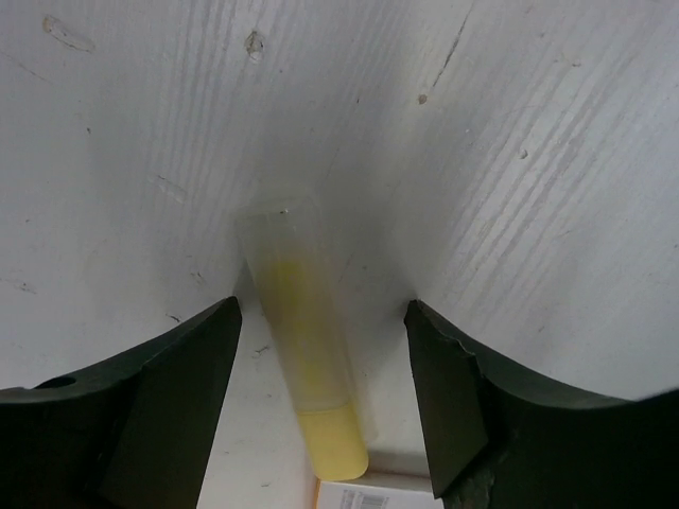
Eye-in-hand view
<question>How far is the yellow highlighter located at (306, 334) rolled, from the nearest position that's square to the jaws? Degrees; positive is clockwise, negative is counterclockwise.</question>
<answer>-14</answer>
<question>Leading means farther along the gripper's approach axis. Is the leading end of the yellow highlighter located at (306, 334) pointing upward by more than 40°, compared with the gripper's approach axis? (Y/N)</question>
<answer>Y</answer>
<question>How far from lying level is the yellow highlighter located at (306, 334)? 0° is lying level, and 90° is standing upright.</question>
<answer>9°</answer>
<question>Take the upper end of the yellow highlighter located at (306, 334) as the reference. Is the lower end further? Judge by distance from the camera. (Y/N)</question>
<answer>Y</answer>
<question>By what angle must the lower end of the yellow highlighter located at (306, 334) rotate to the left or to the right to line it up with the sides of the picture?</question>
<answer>turn it left by 14°</answer>
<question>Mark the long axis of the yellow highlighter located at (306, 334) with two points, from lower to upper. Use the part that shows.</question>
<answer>(344, 481) and (272, 200)</answer>
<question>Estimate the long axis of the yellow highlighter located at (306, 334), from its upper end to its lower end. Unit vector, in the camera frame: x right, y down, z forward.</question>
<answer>x=0.19, y=0.93, z=0.31</answer>
